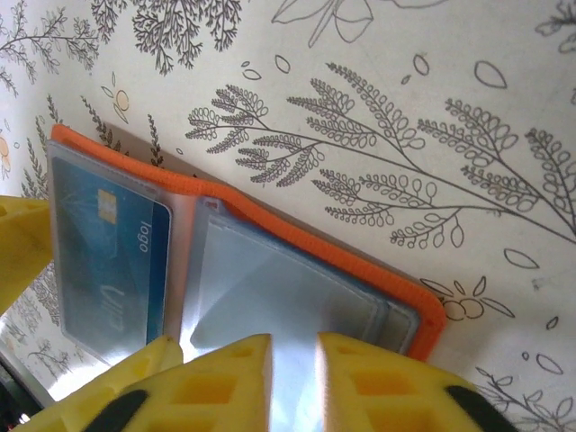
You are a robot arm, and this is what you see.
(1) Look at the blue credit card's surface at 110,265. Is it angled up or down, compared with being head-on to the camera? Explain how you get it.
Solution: Normal (right, down, forward): (-0.46, 0.28, -0.84)
Result: Down.
